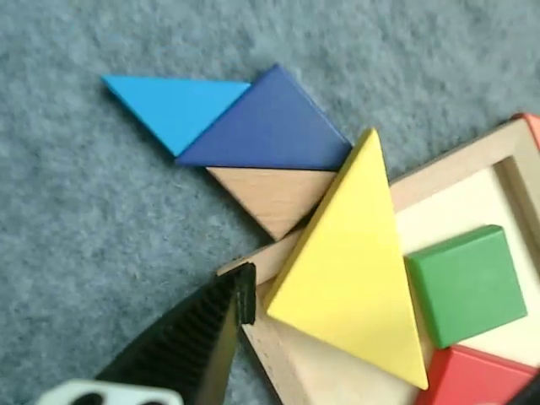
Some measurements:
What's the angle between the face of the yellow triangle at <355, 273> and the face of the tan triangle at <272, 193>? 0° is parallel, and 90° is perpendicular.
5°.
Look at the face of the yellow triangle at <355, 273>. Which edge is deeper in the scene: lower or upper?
Lower.
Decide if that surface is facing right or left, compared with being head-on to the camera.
Right.
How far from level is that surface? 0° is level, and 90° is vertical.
6°.
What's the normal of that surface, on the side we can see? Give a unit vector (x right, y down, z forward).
[0.07, 0.16, -0.98]
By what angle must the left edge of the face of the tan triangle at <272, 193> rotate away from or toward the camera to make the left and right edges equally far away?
Turn it away from the camera by 5°.
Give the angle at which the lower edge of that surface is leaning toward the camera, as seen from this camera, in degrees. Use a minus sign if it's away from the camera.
-3
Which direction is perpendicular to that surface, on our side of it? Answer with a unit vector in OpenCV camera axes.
[0.08, 0.08, -0.99]
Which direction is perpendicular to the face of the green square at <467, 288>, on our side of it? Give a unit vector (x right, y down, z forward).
[0.04, 0.06, -1.00]
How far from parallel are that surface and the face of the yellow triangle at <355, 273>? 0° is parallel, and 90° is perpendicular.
6°.
